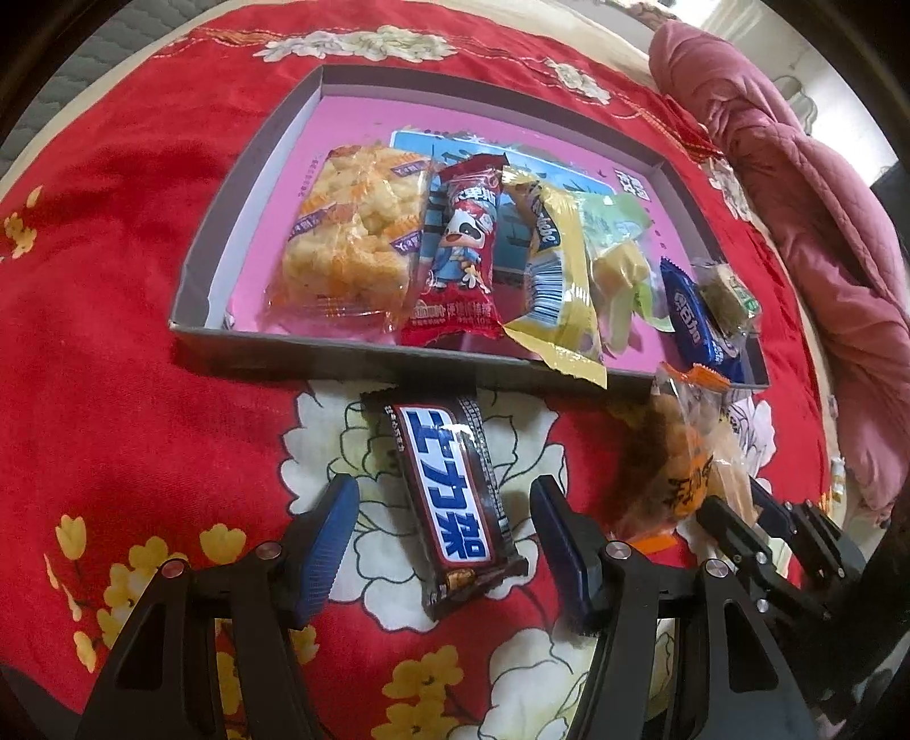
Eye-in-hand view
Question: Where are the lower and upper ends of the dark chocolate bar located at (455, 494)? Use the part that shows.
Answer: (486, 607) and (425, 379)

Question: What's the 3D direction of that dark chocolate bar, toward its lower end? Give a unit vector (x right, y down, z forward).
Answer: x=0.25, y=0.95, z=-0.17

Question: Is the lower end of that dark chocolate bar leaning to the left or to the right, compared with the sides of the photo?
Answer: right

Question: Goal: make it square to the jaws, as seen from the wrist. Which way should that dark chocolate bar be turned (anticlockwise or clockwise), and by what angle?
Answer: turn it 16° clockwise

